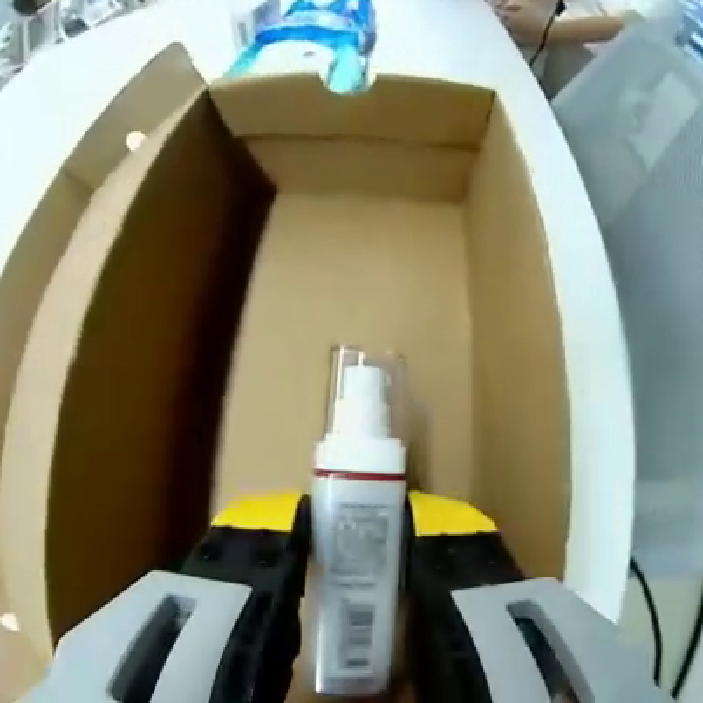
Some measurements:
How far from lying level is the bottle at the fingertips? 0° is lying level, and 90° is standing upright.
1°
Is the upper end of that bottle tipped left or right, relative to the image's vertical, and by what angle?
right by 1°
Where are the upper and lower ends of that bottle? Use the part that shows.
(361,348) and (354,695)
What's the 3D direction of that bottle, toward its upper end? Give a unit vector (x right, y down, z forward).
(0.02, -0.94, 0.34)
